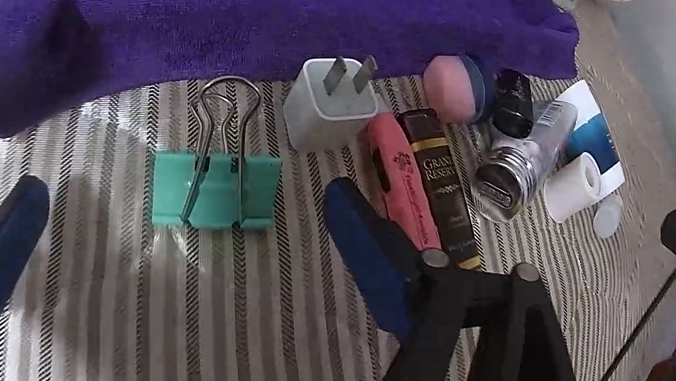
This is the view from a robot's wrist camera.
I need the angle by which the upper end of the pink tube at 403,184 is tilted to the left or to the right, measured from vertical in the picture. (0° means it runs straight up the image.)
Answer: 19 degrees to the left.
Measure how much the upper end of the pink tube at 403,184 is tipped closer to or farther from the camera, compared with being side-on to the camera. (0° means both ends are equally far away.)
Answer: 11 degrees farther from the camera.
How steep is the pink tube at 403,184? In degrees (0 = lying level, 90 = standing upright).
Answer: 2 degrees.
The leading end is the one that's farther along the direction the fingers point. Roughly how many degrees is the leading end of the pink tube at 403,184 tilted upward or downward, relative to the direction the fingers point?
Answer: 39 degrees upward.
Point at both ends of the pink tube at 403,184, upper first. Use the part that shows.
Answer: 376,113 and 425,255
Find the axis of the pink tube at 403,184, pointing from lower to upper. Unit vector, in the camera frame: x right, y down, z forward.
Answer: x=-0.30, y=-0.93, z=0.23
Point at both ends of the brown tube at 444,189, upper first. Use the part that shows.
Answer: 414,106 and 465,274
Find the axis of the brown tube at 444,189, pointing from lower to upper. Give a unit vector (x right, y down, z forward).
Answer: x=-0.25, y=-0.94, z=0.23
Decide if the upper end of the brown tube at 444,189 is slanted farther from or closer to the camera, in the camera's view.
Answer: Farther from the camera.
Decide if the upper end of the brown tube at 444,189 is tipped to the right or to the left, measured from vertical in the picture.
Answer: To the left.
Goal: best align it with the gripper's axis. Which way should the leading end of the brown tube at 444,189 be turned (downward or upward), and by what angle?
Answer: Turn it 40 degrees downward.
